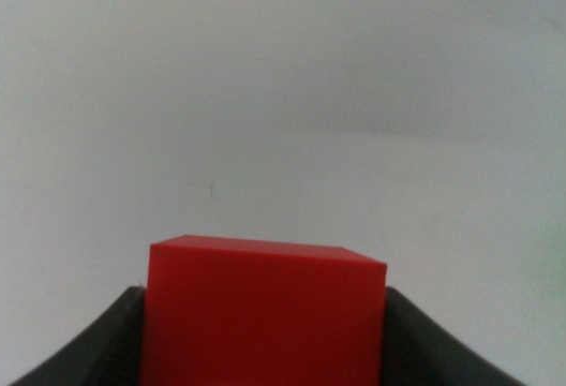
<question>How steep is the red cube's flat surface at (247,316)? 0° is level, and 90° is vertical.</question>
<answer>6°</answer>
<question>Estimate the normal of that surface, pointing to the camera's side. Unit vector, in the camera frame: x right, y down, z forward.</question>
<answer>x=0.12, y=-0.05, z=-0.99</answer>
